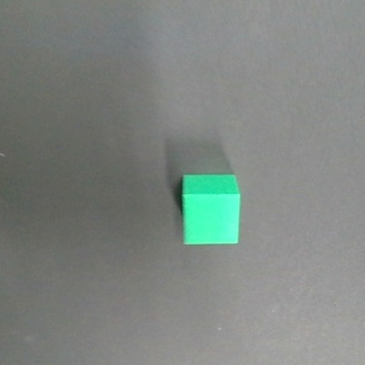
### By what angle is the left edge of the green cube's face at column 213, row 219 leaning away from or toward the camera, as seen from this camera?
0°

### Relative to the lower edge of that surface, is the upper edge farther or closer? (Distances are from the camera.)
closer

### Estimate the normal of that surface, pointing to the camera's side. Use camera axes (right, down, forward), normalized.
(-0.06, 0.34, -0.94)

